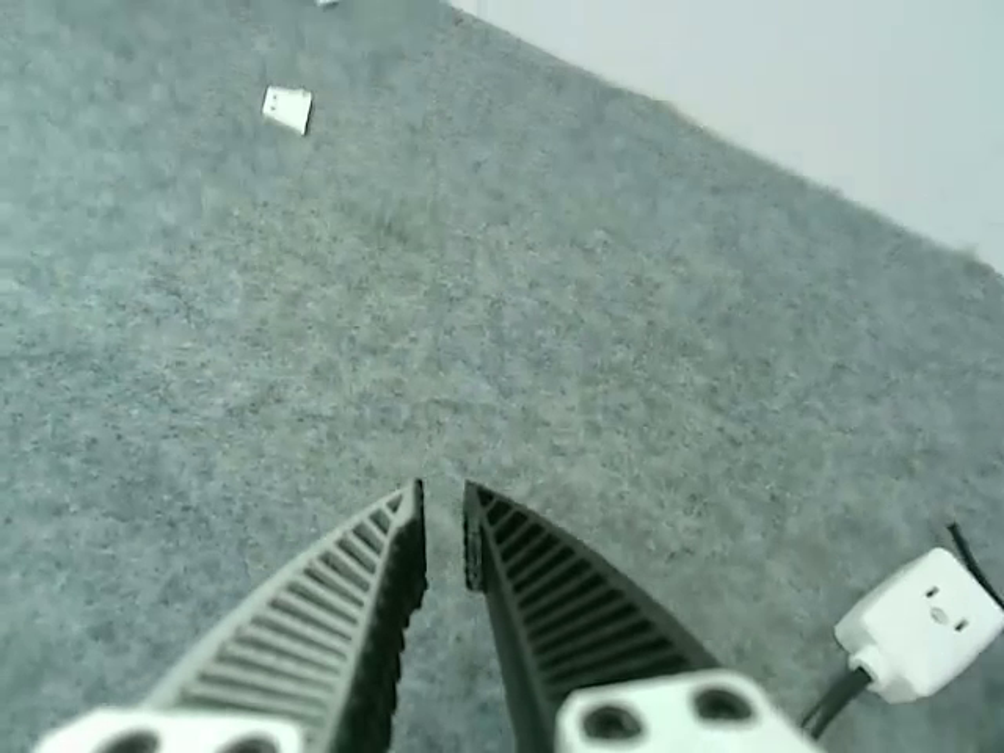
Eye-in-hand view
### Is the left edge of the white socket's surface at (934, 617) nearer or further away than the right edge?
nearer

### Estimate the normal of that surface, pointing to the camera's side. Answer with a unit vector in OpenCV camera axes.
(0.22, -0.57, -0.79)

